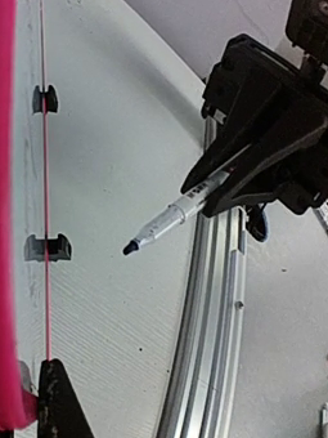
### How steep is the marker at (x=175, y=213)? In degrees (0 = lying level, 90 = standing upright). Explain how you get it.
Ends: right (x=226, y=171); left (x=123, y=254)
Axis, left to right (right, down, forward): x=0.62, y=-0.47, z=0.63
Up: x=0.75, y=-0.36, z=-0.55
Result: 17°.

